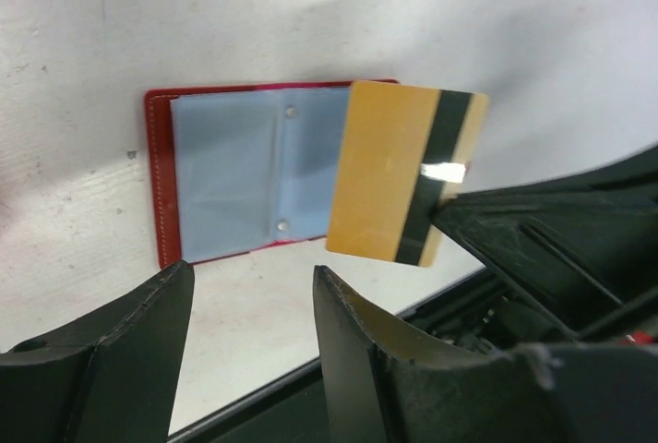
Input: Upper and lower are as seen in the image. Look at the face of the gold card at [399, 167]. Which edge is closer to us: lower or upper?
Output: Upper.
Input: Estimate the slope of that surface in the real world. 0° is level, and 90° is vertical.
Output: 41°.
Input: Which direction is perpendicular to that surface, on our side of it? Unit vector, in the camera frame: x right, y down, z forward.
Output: [-0.11, 0.42, -0.90]
